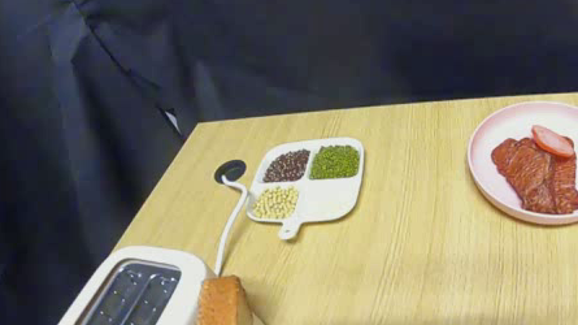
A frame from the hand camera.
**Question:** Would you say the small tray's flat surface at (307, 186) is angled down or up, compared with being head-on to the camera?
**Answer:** up

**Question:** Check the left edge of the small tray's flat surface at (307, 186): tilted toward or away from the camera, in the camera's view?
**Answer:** away from the camera

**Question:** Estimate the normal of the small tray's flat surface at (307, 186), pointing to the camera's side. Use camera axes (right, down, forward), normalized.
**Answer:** x=-0.32, y=-0.71, z=-0.63

